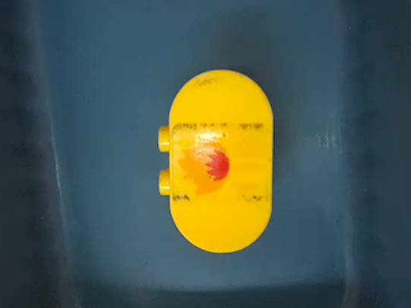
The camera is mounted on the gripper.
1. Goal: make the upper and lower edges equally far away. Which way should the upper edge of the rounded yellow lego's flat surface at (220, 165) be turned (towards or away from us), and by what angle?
Turn it away from us by 7 degrees.
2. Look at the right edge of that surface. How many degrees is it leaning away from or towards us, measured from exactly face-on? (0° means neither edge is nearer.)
Towards by 5 degrees.
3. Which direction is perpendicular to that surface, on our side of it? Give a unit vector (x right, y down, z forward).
(-0.12, 0.10, -0.99)
